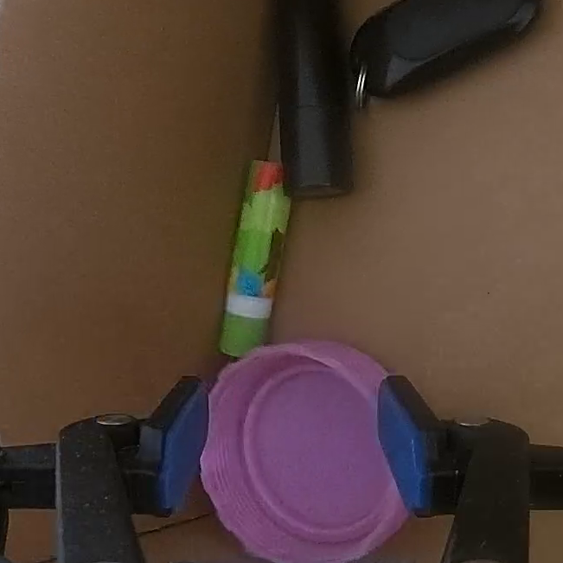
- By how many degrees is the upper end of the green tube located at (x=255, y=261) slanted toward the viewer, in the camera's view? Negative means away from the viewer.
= 7
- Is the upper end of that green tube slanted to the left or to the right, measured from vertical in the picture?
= Right.
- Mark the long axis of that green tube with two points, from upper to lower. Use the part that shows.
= (x=272, y=161) and (x=238, y=360)
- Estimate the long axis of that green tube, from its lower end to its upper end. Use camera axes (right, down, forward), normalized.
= (0.17, -0.98, -0.14)
